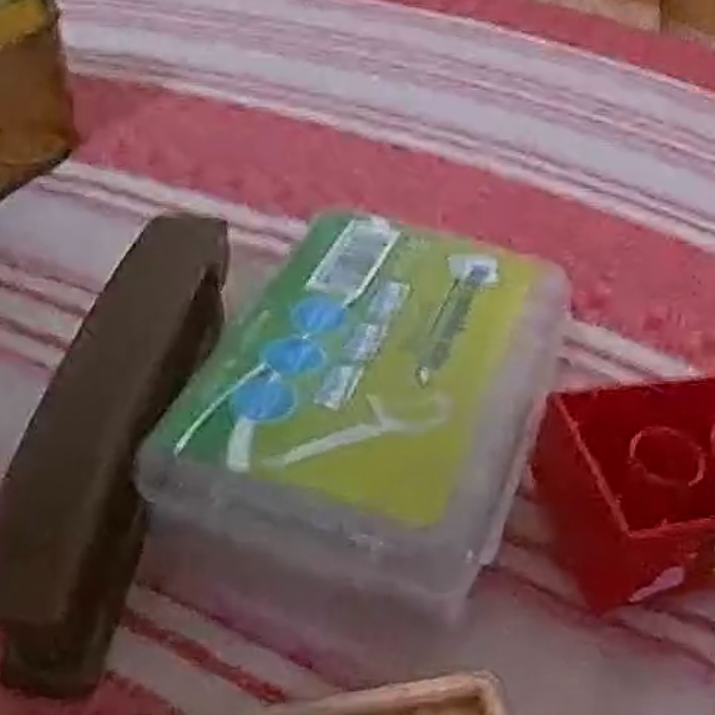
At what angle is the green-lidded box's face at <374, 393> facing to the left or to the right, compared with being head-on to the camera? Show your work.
Normal (right, down, forward): (0.04, -0.75, -0.66)
Result: 4° right
